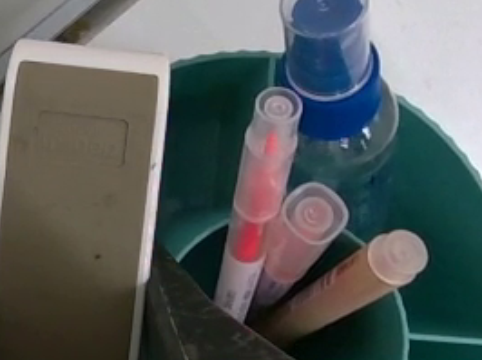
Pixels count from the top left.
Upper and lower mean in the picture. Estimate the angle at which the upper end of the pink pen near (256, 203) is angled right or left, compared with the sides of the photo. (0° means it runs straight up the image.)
14° right
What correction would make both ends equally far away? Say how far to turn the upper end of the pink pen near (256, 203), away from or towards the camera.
Turn it 55° away from the camera
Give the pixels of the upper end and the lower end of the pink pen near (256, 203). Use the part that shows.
(284, 89) and (227, 316)
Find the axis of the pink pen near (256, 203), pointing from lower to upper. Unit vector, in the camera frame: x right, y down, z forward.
[0.13, -0.61, -0.78]
